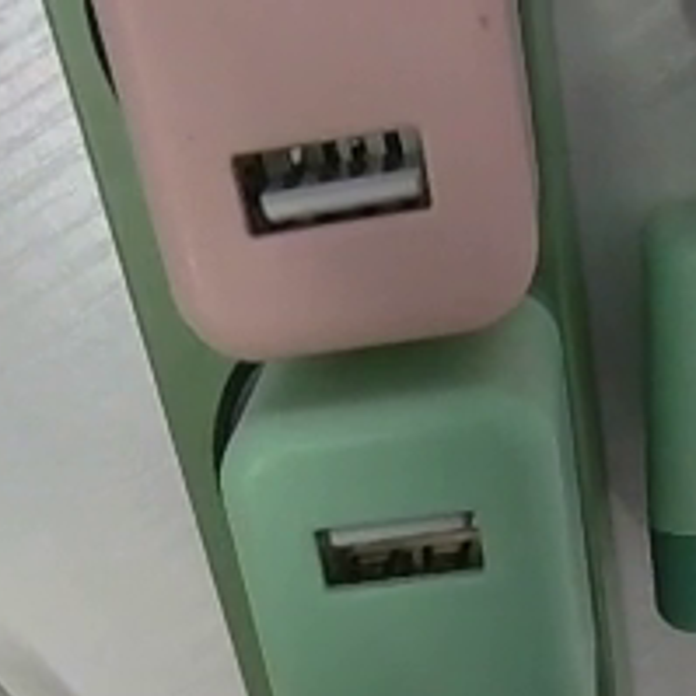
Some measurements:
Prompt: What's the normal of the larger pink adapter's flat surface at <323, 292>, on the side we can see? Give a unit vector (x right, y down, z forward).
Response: (-0.11, 0.28, -0.95)

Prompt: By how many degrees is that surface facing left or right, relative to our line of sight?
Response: 7 deg left

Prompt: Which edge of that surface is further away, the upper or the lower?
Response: lower

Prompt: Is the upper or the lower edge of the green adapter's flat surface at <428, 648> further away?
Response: lower

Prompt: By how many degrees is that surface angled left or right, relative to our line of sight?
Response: 4 deg left

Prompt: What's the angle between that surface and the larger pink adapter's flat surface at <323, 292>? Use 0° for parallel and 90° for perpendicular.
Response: 2 deg

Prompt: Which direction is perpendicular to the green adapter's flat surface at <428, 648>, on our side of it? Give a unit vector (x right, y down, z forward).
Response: (-0.12, 0.26, -0.96)

